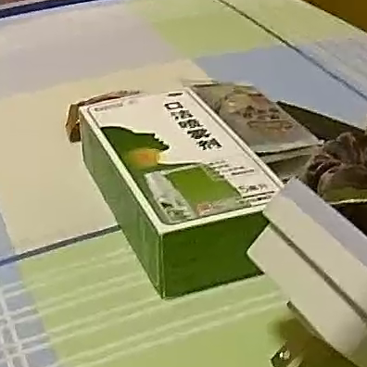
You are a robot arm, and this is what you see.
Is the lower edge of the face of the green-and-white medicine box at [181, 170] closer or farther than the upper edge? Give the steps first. Normal (right, down, forward): [-0.02, -0.85, -0.53]
Result: Closer
